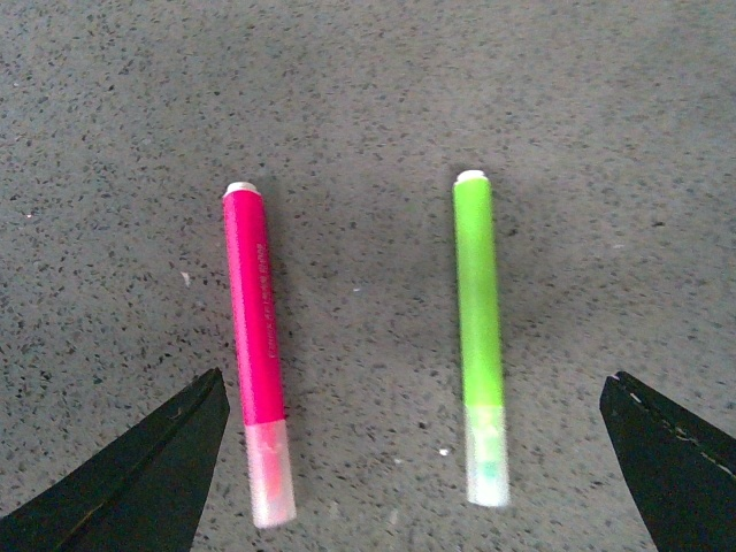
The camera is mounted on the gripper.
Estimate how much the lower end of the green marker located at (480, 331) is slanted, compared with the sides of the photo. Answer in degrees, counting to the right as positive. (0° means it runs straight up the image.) 3
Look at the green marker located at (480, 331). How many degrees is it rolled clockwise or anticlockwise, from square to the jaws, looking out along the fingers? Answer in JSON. {"direction": "anticlockwise", "degrees": 1}
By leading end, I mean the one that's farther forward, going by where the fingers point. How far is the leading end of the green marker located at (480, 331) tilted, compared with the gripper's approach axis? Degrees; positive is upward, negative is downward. 48
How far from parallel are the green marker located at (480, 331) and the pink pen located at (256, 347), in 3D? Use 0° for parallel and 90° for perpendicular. 9 deg
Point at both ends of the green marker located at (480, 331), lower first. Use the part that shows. (488, 506) and (471, 170)
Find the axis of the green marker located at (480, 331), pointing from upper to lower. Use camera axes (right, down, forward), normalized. [0.00, 0.98, -0.22]
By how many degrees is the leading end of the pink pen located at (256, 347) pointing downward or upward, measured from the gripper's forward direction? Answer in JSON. {"direction": "up", "degrees": 47}
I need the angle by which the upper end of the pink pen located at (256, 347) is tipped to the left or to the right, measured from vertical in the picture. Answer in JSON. {"direction": "left", "degrees": 6}
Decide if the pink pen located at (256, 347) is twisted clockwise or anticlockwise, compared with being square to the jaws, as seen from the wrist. Anticlockwise
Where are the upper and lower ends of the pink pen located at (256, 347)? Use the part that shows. (239, 183) and (276, 525)
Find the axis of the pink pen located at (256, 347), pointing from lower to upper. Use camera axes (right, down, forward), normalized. [-0.16, -0.96, 0.23]
